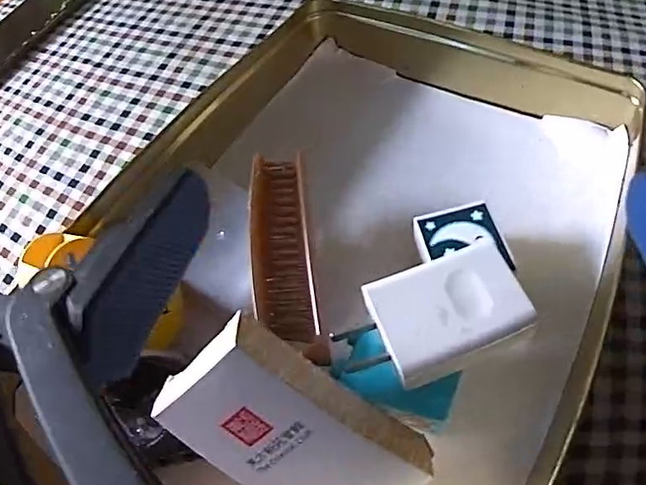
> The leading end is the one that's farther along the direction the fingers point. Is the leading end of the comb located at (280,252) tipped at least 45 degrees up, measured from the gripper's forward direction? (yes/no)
no
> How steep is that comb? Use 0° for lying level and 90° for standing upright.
1 degree
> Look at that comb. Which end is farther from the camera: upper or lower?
the upper end
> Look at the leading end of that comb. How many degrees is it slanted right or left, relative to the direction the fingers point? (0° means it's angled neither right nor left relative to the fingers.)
13 degrees left
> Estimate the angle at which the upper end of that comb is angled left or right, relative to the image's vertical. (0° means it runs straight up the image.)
4 degrees left
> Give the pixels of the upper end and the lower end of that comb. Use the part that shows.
(275,155) and (288,348)
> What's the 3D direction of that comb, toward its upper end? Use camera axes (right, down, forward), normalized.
[-0.09, -0.87, 0.49]
